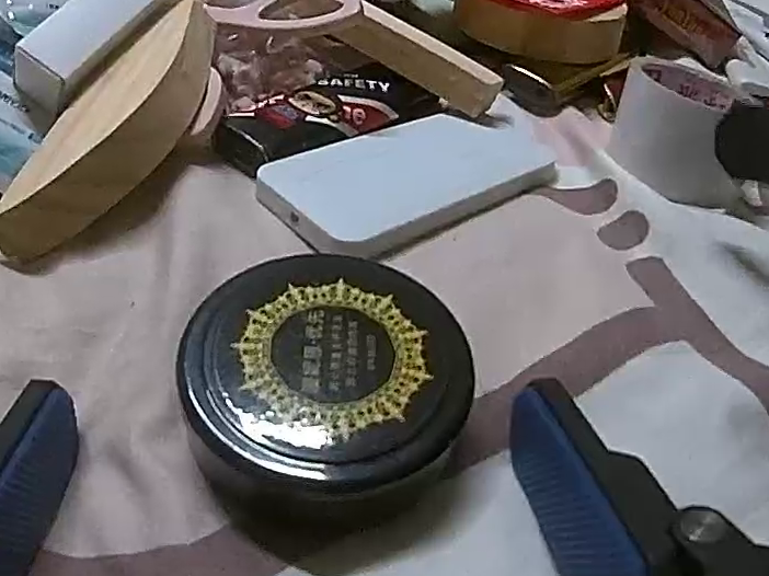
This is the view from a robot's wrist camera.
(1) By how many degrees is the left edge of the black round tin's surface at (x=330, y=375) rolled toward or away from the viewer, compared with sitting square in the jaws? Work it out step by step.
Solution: Normal (right, down, forward): [0.14, -0.67, -0.73]
Line between the fingertips: [0.99, 0.00, 0.16]
Result: 1 deg toward
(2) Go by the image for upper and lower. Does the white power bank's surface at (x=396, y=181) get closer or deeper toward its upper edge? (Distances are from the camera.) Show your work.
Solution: Normal (right, down, forward): [0.14, -0.74, -0.65]
Result: deeper
